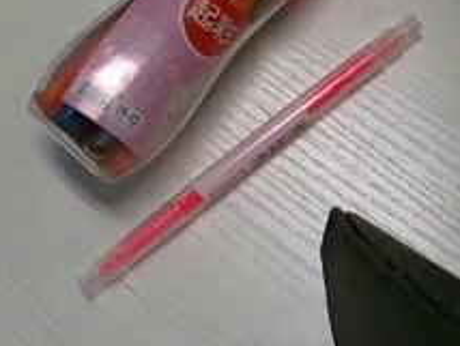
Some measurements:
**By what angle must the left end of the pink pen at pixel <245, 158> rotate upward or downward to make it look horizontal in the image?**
Turn it 39 degrees up

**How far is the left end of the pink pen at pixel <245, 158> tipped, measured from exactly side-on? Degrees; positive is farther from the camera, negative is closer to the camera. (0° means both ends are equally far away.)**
-7

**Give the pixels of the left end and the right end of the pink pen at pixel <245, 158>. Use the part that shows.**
<81, 289> and <416, 20>

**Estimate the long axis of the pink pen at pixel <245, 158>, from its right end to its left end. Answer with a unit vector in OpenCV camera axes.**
(-0.78, 0.62, -0.09)

